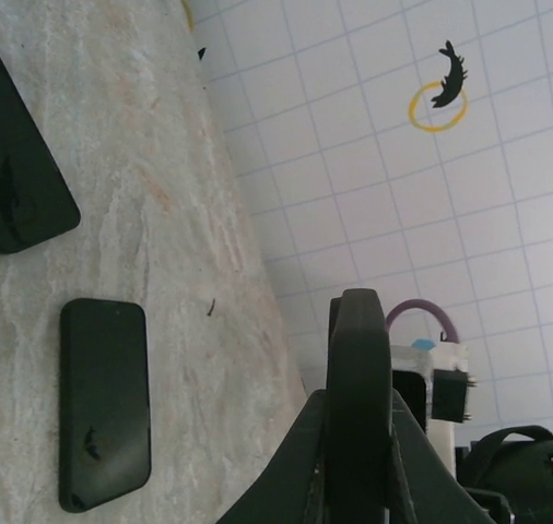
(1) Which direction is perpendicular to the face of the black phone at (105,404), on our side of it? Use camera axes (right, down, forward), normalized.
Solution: (0.86, -0.18, -0.47)
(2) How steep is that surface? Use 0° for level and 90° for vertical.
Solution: 3 degrees
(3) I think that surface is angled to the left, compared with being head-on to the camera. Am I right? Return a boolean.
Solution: false
